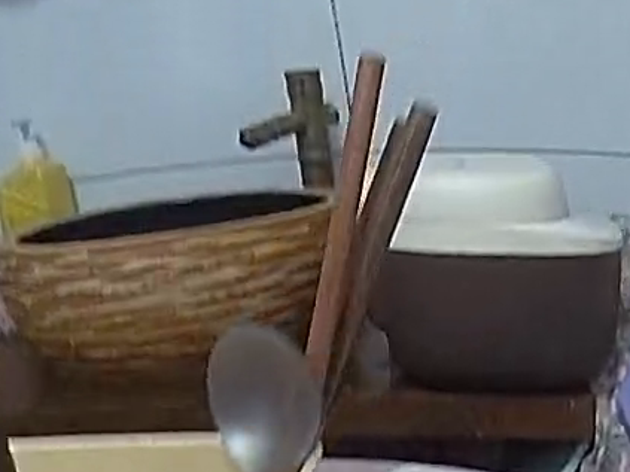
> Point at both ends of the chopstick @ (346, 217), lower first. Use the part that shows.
(314, 383) and (371, 52)
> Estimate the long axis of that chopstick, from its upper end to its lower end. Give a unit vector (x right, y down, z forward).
x=-0.19, y=0.97, z=-0.15
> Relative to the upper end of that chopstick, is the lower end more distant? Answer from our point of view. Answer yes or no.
No
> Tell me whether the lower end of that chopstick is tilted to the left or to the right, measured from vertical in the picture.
To the left
